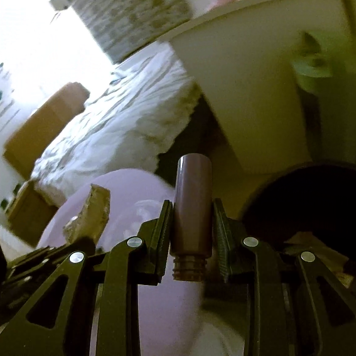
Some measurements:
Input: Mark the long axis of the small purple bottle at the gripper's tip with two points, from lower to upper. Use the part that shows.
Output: (189,281) and (196,153)
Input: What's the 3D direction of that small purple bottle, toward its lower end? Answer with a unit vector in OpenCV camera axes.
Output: (-0.09, 0.83, -0.55)
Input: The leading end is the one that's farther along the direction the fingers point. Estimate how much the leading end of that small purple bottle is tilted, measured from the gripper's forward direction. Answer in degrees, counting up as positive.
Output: 37
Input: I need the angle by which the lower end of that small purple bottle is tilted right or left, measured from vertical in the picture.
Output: 3° left
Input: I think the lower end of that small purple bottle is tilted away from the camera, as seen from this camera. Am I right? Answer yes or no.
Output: No
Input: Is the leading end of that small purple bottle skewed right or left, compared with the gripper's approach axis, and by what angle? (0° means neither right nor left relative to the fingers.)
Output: 4° right
